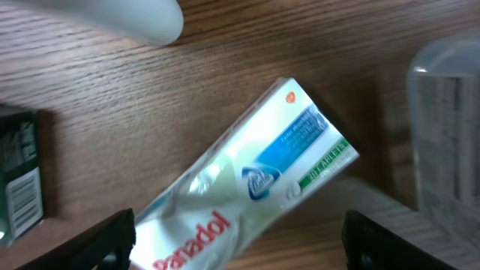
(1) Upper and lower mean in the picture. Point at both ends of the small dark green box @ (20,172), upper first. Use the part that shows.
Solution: (16,106) and (23,240)
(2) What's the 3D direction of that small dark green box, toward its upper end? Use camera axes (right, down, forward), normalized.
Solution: (0.15, -0.96, -0.22)
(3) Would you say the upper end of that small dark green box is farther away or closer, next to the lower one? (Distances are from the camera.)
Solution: closer
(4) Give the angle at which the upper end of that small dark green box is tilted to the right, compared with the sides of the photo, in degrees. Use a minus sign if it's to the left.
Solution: -3
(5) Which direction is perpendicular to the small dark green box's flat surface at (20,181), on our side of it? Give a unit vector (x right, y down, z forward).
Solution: (0.99, 0.13, 0.07)
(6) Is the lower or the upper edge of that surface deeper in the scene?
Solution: lower
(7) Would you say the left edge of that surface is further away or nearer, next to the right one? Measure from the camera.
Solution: nearer
